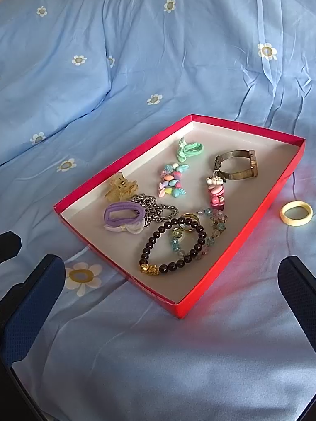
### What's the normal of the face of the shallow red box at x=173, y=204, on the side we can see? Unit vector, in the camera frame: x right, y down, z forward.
(-0.23, -0.73, -0.65)

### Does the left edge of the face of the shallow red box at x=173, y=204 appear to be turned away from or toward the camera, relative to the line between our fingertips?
away

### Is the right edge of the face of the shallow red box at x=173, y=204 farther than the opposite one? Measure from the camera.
no

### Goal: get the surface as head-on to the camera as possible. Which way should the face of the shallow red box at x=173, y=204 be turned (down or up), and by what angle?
turn it down by 49 degrees

